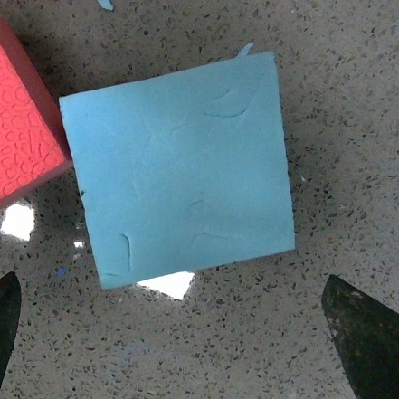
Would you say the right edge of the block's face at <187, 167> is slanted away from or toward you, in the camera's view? Away from me
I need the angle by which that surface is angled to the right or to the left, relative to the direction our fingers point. 4° to the right
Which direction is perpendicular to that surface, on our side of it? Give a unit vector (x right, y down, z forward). x=0.25, y=0.09, z=-0.96
